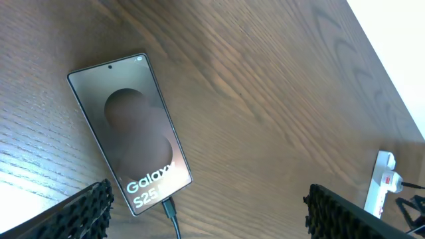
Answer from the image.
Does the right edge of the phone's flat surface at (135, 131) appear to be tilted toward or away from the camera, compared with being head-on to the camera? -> Away
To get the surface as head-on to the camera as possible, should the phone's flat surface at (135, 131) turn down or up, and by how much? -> Turn it up by 6°
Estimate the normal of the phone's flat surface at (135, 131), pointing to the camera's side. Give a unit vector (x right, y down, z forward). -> (0.54, 0.06, -0.84)
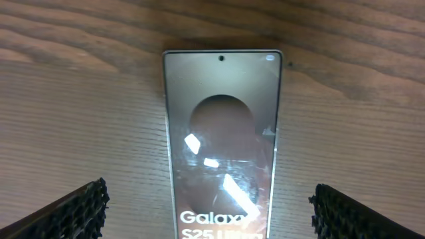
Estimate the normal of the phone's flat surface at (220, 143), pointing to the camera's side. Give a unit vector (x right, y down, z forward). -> (-0.04, 0.30, -0.95)
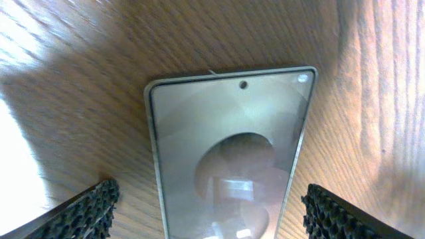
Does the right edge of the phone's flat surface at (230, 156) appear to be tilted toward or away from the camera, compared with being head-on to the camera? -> Away
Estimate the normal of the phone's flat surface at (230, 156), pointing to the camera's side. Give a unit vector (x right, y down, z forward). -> (0.33, 0.44, -0.83)
